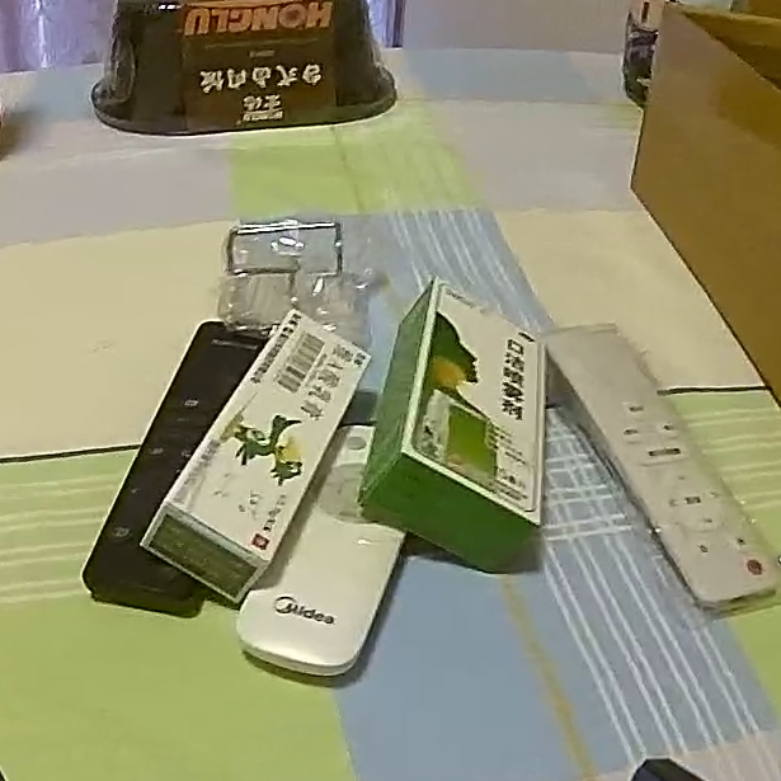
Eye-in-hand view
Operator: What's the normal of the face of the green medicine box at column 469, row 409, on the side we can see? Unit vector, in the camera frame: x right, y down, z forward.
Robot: x=0.48, y=-0.65, z=-0.59
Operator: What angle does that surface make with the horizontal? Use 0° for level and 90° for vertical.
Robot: 24 degrees
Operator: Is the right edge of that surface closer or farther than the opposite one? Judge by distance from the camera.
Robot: Farther
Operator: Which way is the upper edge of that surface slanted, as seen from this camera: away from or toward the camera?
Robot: Away
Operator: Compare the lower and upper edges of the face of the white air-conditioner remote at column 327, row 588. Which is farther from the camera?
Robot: Upper
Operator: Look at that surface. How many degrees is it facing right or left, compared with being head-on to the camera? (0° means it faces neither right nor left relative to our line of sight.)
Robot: 6 degrees right
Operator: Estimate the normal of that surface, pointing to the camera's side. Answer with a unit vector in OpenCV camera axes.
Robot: x=0.13, y=-0.77, z=-0.62
